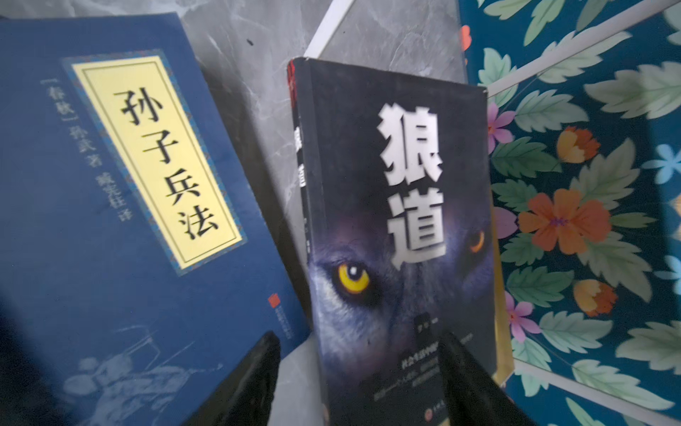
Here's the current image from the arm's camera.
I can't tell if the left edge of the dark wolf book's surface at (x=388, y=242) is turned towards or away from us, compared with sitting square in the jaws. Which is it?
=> Towards
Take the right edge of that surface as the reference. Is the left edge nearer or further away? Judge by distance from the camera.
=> Nearer
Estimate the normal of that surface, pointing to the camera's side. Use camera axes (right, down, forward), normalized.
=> x=0.46, y=0.01, z=-0.89
